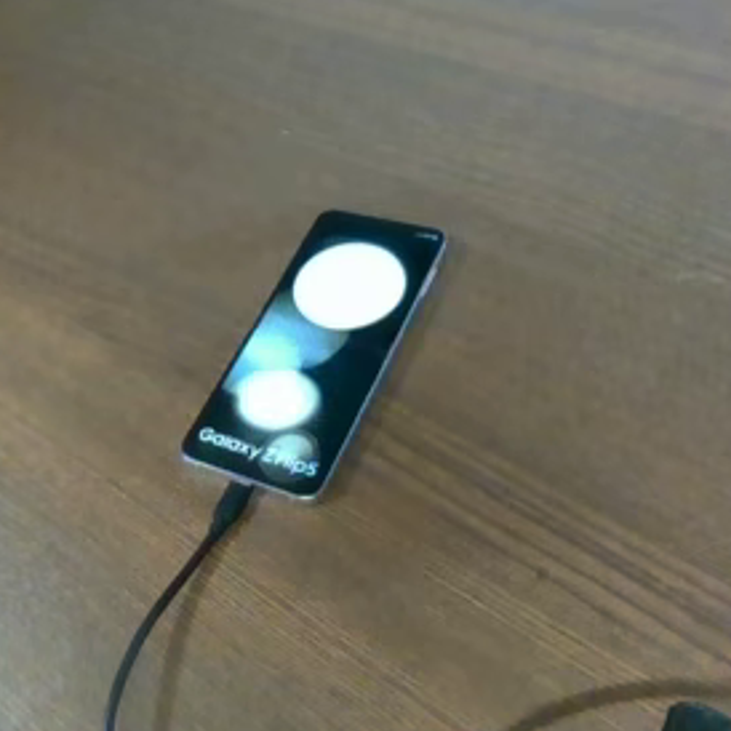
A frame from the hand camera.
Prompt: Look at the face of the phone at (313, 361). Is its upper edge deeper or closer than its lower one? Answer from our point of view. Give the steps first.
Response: Normal (right, down, forward): (-0.10, -0.61, -0.79)
Result: Deeper.

